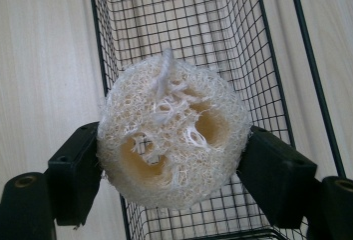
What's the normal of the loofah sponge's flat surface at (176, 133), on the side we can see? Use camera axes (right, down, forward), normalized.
(0.17, 0.01, -0.98)
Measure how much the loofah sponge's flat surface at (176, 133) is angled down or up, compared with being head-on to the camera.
down by 4 deg
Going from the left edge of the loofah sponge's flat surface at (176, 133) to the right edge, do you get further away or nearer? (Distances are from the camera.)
further away
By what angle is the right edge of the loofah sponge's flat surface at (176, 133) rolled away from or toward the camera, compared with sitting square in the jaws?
away by 2 deg
